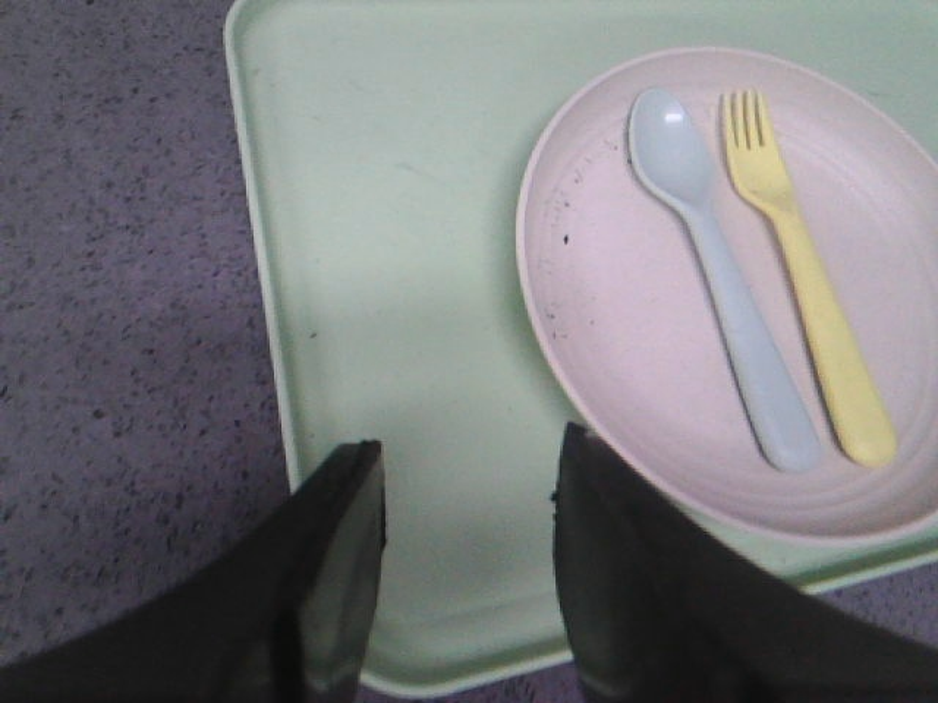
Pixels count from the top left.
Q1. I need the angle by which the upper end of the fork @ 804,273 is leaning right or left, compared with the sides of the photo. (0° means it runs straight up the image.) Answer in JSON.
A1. {"direction": "left", "degrees": 22}

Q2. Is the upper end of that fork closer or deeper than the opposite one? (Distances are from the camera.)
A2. Deeper

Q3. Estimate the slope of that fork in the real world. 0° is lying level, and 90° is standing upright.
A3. 0°

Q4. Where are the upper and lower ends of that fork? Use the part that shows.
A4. 733,91 and 880,465

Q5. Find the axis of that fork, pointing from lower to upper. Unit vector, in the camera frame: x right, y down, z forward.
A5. x=-0.22, y=-0.94, z=0.26

